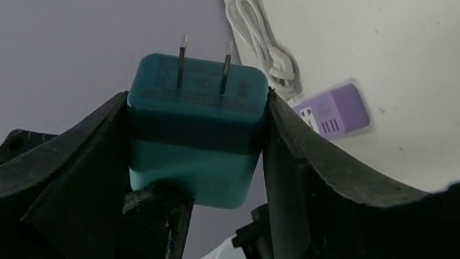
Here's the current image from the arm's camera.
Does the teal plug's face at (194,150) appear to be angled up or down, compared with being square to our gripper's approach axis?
up
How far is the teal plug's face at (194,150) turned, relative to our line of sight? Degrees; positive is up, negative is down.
-50
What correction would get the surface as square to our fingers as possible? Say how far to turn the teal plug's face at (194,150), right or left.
turn it 3 degrees right
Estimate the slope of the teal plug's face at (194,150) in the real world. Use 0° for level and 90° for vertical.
65 degrees
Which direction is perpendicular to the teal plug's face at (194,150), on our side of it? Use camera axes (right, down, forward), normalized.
[-0.03, 0.73, -0.69]
